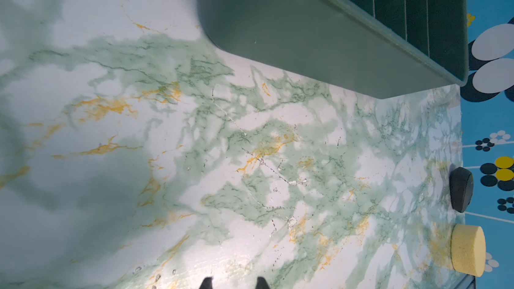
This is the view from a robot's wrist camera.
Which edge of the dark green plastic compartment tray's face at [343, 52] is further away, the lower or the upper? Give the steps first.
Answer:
Normal (right, down, forward): x=-0.03, y=1.00, z=-0.02
Result: Lower.
